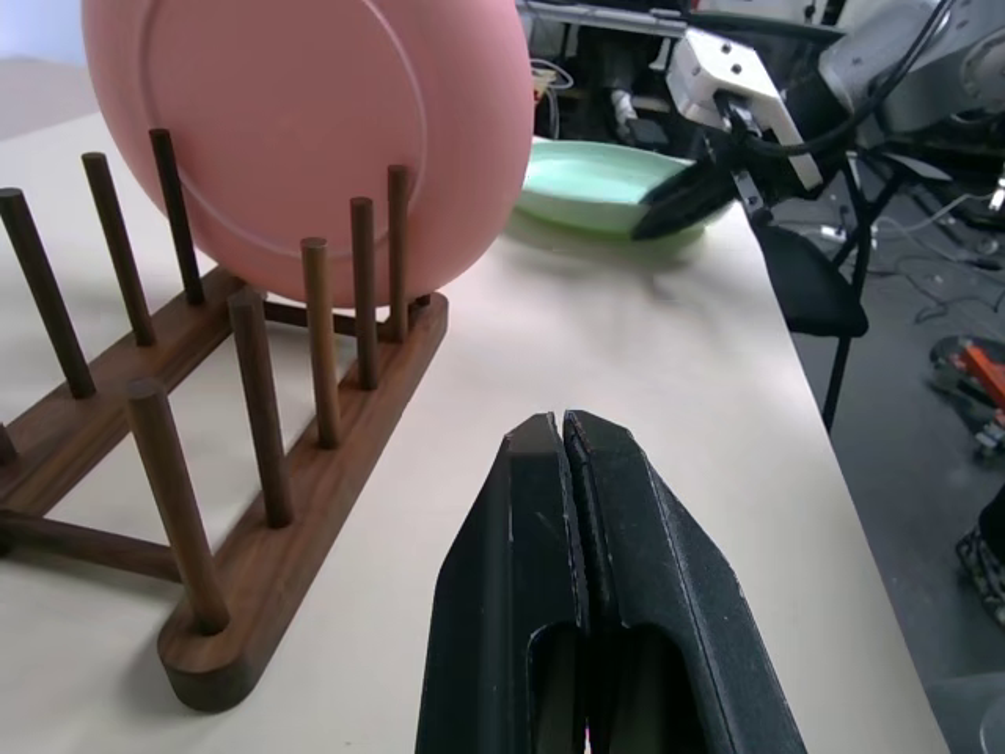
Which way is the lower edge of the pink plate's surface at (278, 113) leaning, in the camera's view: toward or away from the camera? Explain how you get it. Normal (right, down, forward): x=-0.19, y=0.57, z=-0.80
Result: away from the camera
